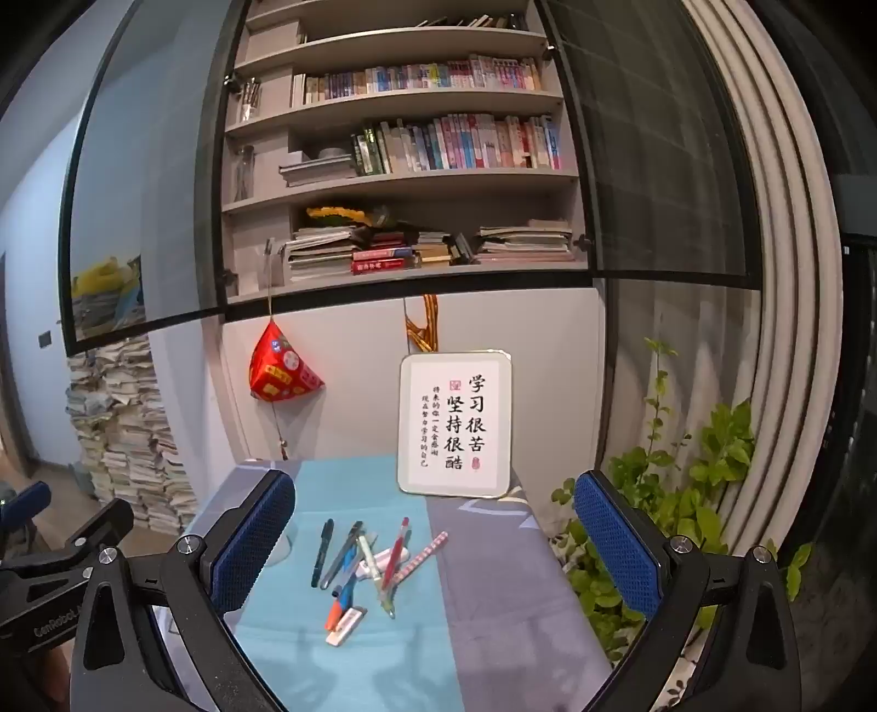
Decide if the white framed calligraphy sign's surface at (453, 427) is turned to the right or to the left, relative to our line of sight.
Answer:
Left
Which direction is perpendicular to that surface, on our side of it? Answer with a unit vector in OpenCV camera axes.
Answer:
x=-0.23, y=-0.21, z=-0.95
